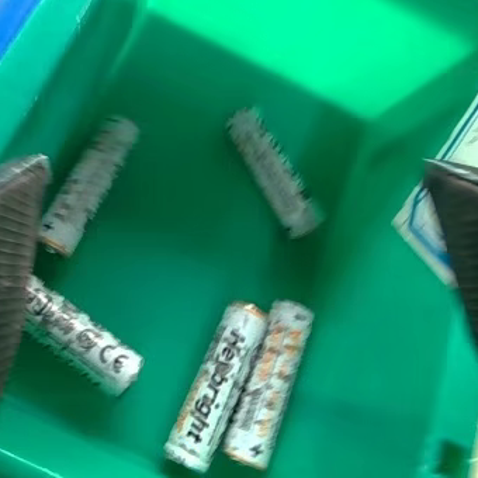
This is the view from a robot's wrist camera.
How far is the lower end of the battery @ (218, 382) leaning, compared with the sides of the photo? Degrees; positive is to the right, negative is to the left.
-24
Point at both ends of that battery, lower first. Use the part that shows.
(181, 466) and (252, 304)
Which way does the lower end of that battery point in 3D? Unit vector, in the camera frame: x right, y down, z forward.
(-0.41, 0.84, -0.35)
